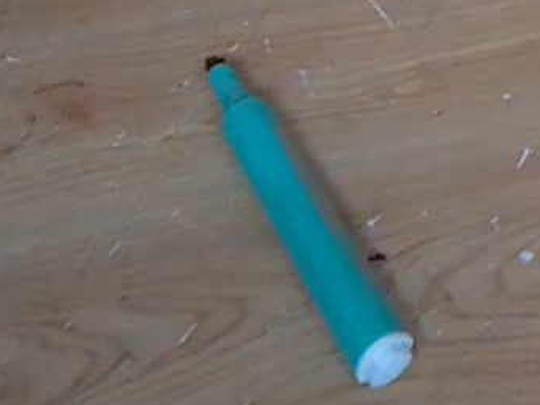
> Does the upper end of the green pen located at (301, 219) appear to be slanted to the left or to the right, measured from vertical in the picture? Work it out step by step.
Ends: upper (211, 57); lower (392, 382)
Result: left
